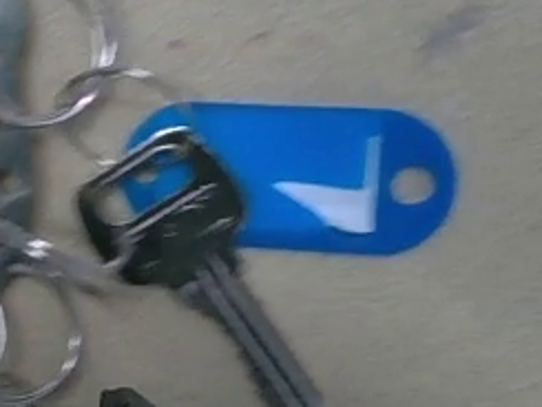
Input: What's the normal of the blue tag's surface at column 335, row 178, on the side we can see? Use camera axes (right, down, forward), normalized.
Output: [0.11, 0.18, -0.98]
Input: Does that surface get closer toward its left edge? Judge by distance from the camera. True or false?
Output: True
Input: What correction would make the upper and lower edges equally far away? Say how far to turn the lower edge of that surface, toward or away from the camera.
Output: Turn it toward the camera by 9°
